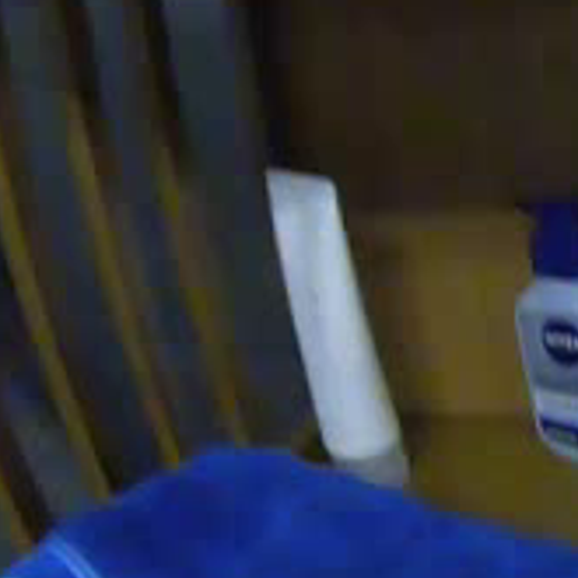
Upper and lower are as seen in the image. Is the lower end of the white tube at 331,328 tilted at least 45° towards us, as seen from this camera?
no

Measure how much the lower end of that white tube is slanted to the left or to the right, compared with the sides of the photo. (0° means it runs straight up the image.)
14° right

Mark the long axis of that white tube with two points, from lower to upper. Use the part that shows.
376,489 and 293,166

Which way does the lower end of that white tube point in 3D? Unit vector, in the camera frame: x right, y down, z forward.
(0.21, 0.93, 0.30)

